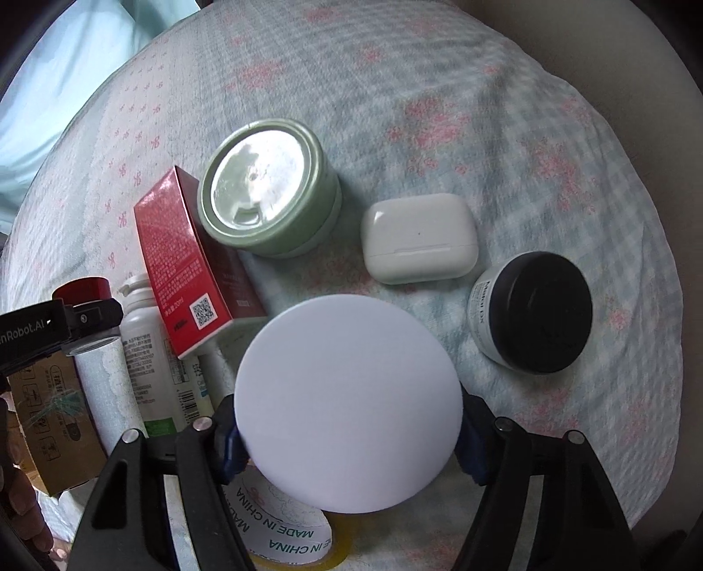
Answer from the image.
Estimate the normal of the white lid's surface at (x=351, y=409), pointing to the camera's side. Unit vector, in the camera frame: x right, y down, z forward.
(-0.03, -0.26, -0.97)
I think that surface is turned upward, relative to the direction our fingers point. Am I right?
Yes.
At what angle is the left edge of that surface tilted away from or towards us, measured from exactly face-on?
Away by 2 degrees.
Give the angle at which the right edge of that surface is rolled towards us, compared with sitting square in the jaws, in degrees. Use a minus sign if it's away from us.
2
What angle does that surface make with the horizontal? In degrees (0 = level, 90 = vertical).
10 degrees.
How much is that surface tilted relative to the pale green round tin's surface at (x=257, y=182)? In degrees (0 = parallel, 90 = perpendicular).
15 degrees.
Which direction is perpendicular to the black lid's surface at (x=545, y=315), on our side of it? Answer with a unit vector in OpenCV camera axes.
(-0.20, -0.04, -0.98)
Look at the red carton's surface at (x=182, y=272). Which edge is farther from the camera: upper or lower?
Upper.
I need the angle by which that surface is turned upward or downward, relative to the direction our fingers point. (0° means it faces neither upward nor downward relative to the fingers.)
Up by 16 degrees.
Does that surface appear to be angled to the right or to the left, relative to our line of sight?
Left.
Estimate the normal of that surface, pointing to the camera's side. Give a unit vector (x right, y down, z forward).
(-0.10, -0.08, -0.99)
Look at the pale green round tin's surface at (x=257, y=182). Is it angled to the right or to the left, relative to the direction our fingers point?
Left.
